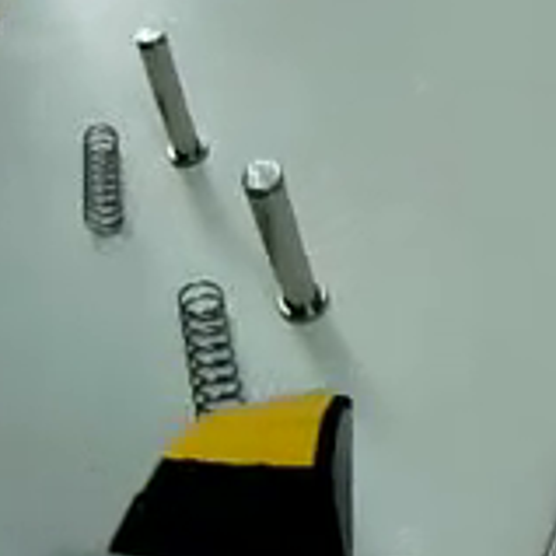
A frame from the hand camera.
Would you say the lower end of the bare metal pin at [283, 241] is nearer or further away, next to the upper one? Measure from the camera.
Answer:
further away
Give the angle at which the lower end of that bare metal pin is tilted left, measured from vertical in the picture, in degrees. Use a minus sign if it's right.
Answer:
-19
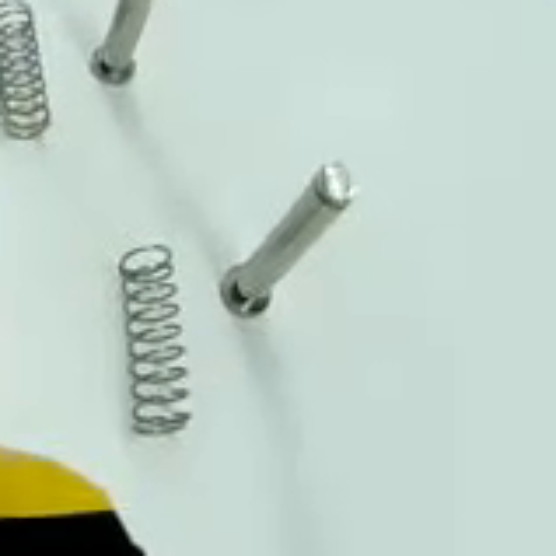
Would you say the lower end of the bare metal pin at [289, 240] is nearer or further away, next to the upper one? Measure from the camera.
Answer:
further away
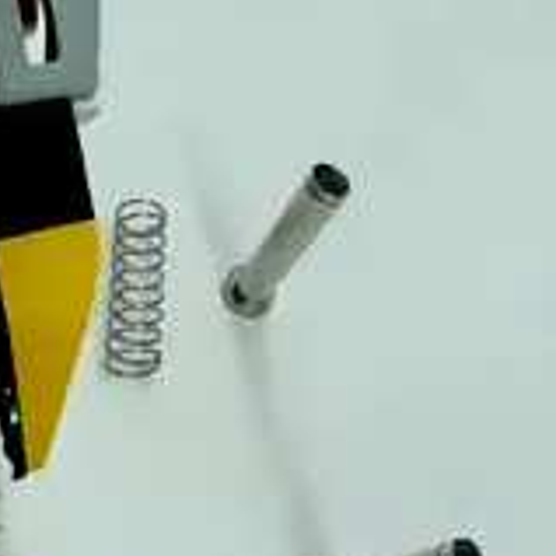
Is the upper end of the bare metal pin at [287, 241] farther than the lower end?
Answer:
no
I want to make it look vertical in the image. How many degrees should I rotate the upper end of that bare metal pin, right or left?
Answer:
turn it left by 37°
